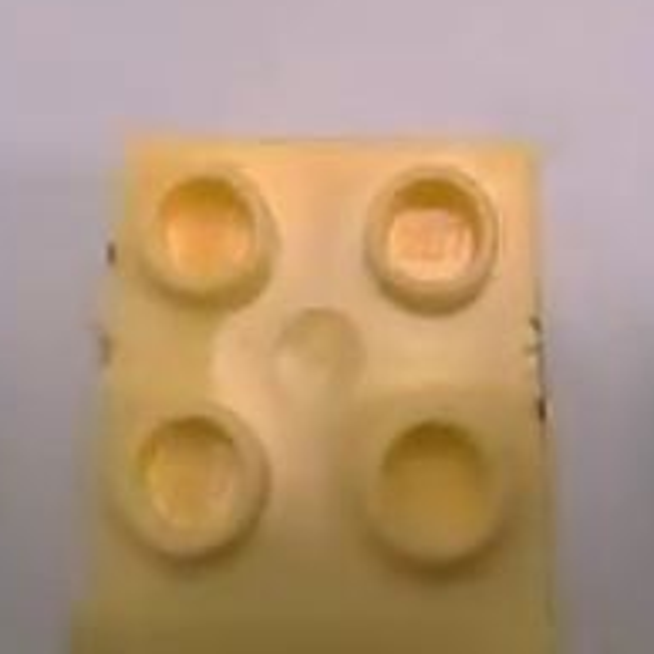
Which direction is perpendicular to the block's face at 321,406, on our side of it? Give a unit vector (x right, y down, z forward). [-0.10, -0.14, -0.99]
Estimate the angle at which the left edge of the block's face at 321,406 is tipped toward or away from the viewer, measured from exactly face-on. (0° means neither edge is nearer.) 6 degrees away
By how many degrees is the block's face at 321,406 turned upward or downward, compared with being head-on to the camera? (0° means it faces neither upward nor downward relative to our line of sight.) 5 degrees up
